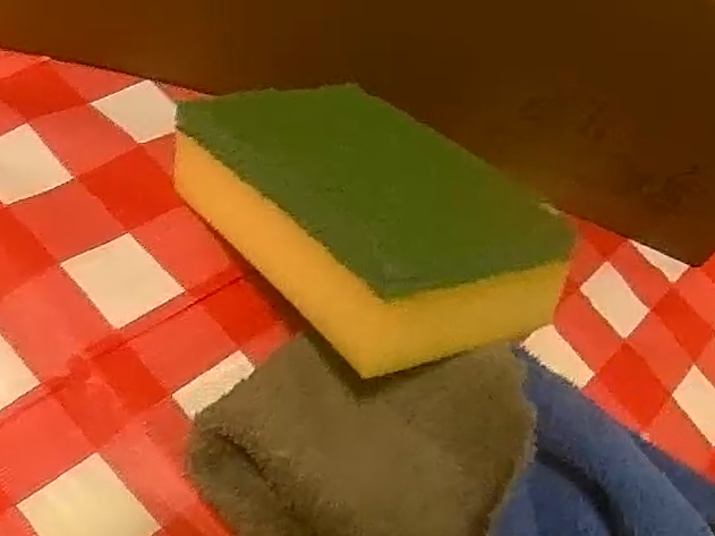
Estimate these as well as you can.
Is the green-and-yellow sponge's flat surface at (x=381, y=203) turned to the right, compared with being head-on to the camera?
Yes
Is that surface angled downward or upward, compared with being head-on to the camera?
Upward
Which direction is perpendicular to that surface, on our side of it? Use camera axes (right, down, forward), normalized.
(0.18, -0.78, -0.60)
